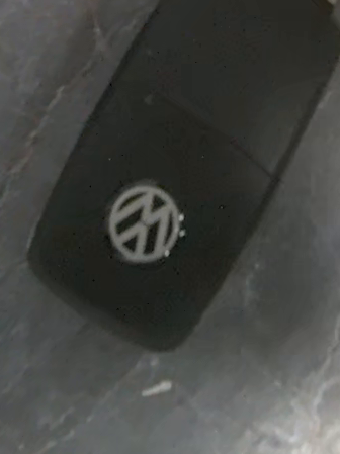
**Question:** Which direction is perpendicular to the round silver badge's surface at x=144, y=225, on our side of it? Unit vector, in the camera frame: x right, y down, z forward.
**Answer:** (0.01, 0.26, -0.97)

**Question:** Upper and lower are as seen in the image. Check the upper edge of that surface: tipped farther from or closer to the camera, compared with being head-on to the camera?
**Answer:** closer

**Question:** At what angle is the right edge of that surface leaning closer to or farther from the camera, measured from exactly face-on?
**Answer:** 2° closer

